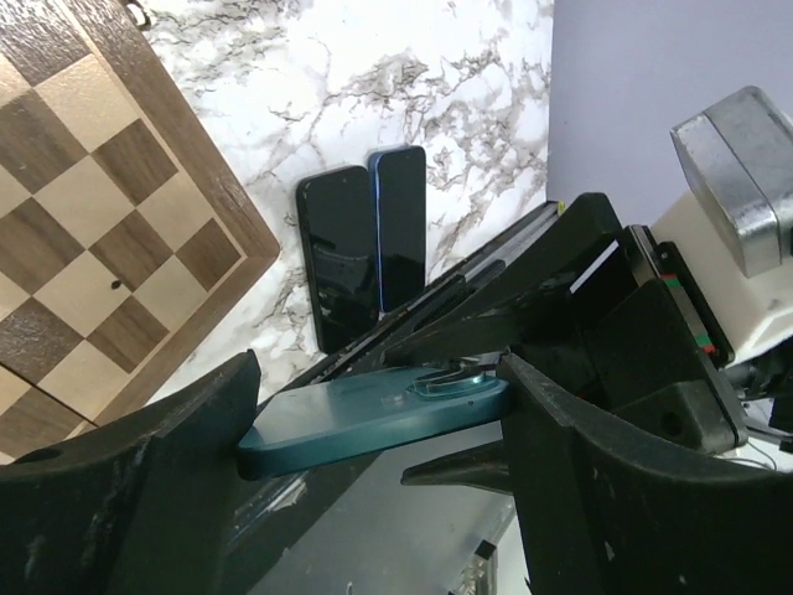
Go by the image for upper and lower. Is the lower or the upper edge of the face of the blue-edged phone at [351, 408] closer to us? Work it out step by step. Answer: Normal (right, down, forward): (-0.19, -0.98, 0.02)
Result: Lower.
